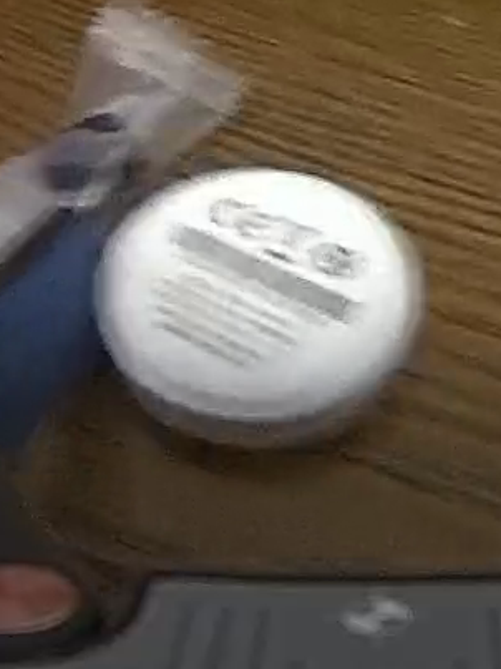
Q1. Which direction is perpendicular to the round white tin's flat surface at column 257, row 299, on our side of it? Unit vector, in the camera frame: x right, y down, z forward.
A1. (-0.06, -0.55, -0.83)

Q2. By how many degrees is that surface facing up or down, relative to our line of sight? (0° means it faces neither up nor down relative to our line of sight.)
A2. 35° up

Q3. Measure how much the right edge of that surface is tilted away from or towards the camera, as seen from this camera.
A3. 4° towards

